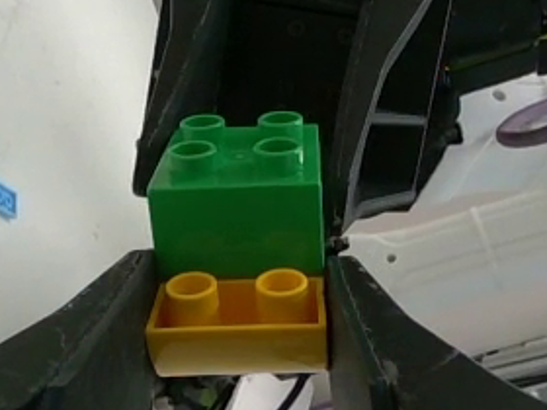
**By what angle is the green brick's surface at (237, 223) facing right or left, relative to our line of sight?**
2 degrees left

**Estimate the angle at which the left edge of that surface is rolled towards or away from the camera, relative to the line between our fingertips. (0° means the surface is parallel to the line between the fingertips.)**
1 degree towards

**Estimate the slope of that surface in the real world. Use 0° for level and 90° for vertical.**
82 degrees

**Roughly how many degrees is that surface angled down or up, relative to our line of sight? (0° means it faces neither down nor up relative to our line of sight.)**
20 degrees down

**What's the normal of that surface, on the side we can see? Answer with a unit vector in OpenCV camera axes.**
x=0.01, y=0.33, z=-0.95

